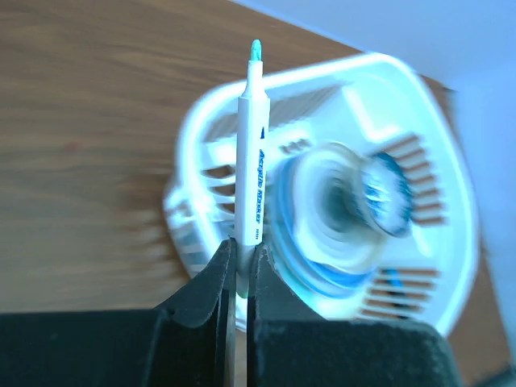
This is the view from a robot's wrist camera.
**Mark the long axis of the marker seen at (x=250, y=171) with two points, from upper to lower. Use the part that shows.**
(x=257, y=39) and (x=245, y=297)

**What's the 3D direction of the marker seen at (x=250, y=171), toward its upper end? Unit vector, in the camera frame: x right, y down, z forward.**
[0.05, -0.96, -0.27]

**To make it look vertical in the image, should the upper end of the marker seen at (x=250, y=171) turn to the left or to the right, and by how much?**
turn it 3° to the left

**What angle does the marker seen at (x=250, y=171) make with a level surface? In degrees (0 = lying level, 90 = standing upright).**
29°

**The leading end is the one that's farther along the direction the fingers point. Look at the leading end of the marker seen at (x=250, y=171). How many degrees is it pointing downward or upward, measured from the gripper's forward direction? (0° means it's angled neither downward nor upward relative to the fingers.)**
58° upward

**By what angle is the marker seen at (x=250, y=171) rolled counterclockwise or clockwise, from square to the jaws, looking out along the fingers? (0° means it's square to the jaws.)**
3° clockwise

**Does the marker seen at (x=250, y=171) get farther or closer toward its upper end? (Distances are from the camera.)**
closer

